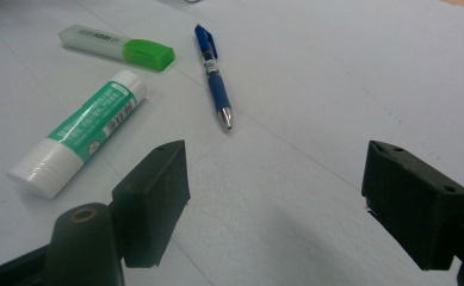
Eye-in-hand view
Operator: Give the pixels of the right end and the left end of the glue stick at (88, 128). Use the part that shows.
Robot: (139, 78) and (26, 189)
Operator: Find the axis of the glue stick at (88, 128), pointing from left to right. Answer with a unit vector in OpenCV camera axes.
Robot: (0.39, -0.73, 0.56)
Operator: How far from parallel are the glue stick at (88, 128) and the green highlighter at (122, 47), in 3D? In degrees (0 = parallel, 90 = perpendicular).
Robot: 88°
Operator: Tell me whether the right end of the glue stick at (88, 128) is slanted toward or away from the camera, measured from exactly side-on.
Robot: Away
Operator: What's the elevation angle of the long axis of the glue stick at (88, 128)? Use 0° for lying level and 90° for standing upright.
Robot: 0°
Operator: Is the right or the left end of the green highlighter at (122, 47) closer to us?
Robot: Right
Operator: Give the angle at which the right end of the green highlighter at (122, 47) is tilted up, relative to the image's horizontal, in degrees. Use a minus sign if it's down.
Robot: -13
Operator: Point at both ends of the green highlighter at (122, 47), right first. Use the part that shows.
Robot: (174, 60) and (59, 32)
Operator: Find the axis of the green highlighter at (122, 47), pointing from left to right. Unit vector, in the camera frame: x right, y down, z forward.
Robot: (0.91, 0.28, -0.32)
